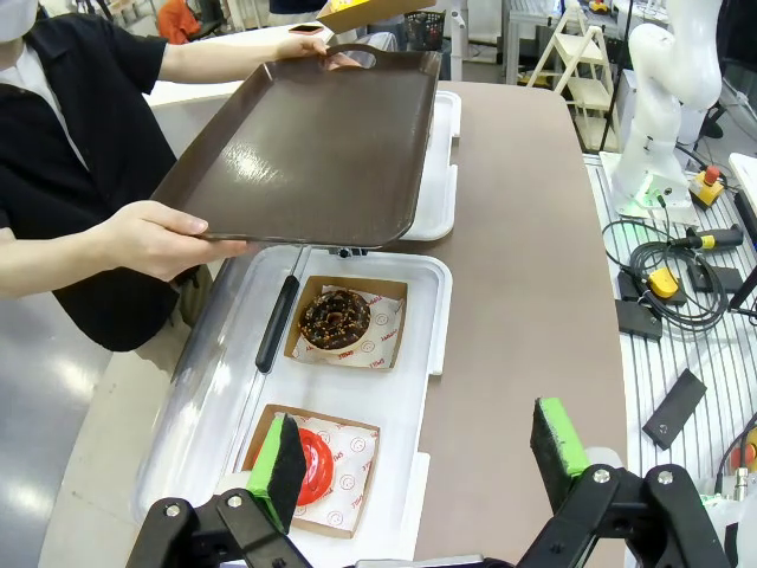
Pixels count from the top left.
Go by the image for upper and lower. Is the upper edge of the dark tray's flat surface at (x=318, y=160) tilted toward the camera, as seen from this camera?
No.

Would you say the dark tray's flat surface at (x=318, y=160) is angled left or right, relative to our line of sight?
Left.

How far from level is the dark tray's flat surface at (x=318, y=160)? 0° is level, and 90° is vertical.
5°.

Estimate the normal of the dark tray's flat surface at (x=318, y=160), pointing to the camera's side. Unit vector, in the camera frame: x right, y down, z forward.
x=-0.14, y=-0.58, z=-0.80

